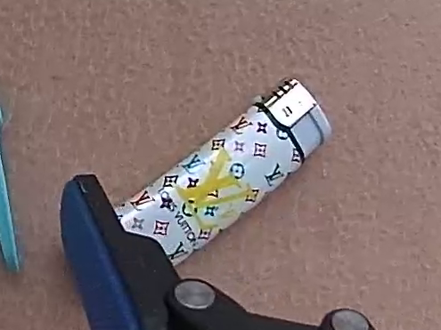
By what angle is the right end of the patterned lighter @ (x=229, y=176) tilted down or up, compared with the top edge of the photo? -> 39 degrees up.
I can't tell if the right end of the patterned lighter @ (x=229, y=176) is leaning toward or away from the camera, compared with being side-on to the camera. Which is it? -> Away.
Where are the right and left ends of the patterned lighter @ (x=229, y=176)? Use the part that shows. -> (x=316, y=101) and (x=135, y=246)
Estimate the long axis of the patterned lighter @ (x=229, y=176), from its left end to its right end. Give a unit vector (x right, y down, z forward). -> x=0.75, y=-0.56, z=0.35
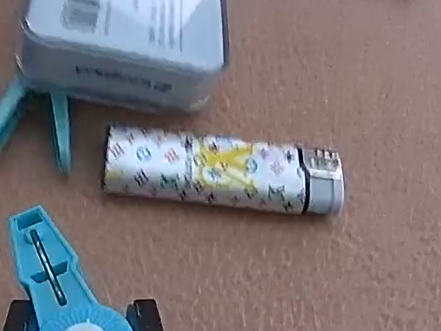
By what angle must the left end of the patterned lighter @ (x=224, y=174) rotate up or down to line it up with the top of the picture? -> Turn it 9 degrees down.
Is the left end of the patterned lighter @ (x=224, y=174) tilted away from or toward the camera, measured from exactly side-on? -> Toward.
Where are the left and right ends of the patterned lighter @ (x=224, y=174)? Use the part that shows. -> (x=103, y=156) and (x=345, y=194)
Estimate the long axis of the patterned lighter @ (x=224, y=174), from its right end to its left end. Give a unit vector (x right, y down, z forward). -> x=-0.98, y=-0.15, z=-0.15
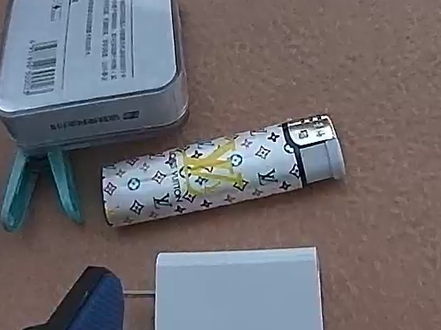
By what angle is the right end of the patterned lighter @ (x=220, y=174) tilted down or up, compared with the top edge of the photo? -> 14 degrees up.
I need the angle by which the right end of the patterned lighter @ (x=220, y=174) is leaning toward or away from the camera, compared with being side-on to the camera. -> 8 degrees toward.
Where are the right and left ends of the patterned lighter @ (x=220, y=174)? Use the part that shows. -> (x=339, y=143) and (x=102, y=203)
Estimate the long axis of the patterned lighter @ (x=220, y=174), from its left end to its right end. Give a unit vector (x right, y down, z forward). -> x=0.96, y=-0.24, z=-0.13
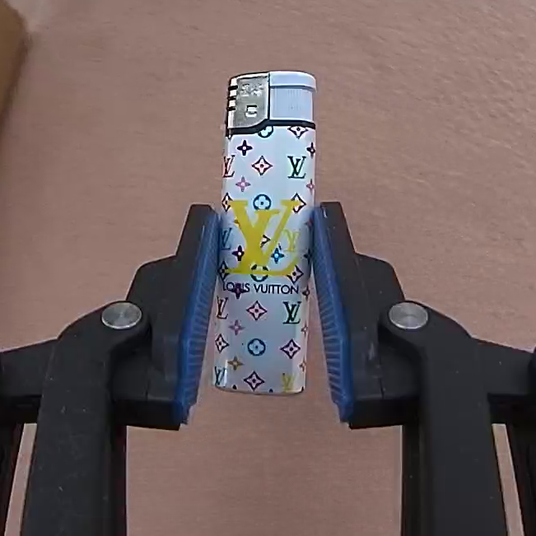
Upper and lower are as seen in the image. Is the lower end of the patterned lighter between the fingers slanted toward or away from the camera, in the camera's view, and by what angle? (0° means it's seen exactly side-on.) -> 0 degrees.
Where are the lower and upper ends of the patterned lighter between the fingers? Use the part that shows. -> (x=258, y=393) and (x=268, y=71)
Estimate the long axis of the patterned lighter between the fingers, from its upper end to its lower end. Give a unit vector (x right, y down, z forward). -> x=-0.03, y=1.00, z=0.07
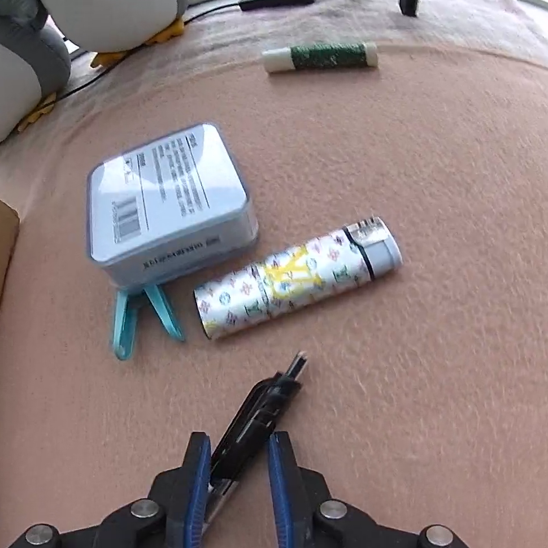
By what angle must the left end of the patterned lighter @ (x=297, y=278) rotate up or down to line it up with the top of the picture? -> Turn it 22 degrees up.
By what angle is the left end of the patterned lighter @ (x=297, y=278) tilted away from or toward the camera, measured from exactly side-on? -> 0 degrees.
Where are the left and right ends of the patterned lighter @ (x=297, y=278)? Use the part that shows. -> (x=199, y=320) and (x=396, y=239)
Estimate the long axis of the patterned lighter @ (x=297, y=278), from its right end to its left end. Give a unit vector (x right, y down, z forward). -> x=-0.92, y=0.39, z=0.05
